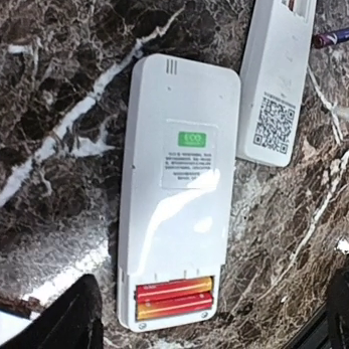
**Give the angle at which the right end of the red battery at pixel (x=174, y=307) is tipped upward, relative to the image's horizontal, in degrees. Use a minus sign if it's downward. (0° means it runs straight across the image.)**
10

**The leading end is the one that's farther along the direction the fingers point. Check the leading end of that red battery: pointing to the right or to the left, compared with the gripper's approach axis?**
right

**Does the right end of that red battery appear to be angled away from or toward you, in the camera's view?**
away

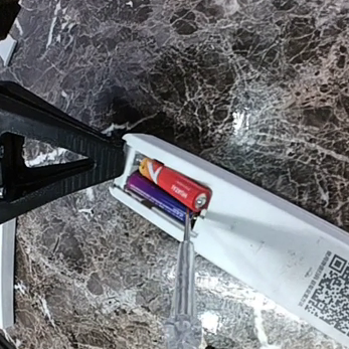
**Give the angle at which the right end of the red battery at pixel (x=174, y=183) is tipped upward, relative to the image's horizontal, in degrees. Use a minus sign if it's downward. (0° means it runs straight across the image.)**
-32

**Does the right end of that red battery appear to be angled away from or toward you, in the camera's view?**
toward

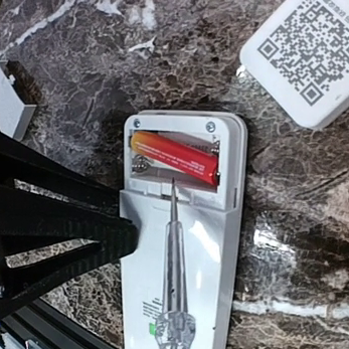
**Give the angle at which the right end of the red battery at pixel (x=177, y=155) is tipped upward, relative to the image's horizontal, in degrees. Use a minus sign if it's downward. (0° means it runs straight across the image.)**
-22

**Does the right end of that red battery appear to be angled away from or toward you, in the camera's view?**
toward

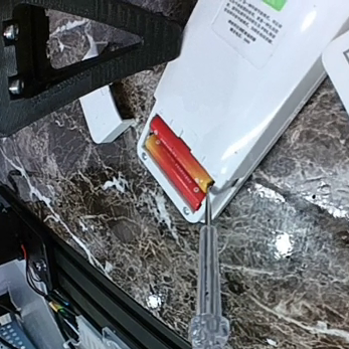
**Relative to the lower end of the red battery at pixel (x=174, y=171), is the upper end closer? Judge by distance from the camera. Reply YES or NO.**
NO

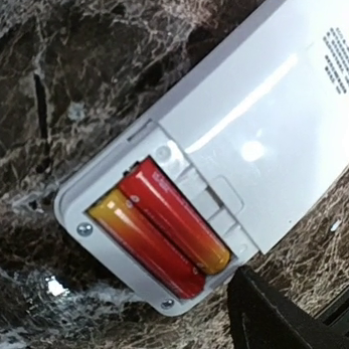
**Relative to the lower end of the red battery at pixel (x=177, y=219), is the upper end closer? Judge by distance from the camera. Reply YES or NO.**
YES

